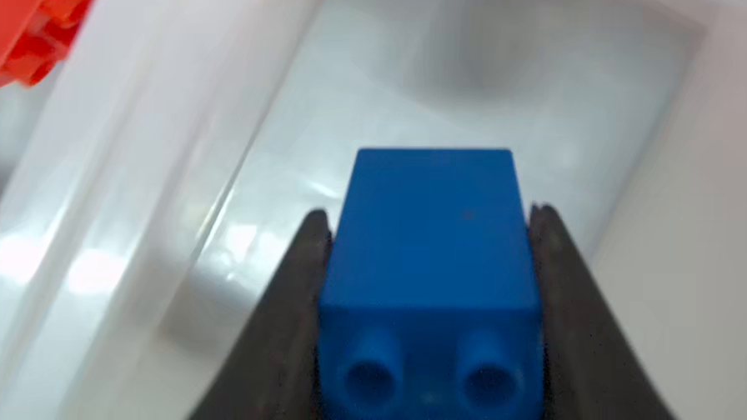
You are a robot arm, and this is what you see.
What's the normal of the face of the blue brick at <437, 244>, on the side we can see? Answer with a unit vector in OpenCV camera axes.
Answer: x=-0.02, y=-0.82, z=-0.57
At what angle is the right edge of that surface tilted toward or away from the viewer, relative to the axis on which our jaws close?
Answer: away by 1°
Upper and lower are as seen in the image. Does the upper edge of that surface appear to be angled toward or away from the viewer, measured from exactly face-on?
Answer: away
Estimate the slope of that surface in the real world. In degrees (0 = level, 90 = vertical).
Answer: 82°
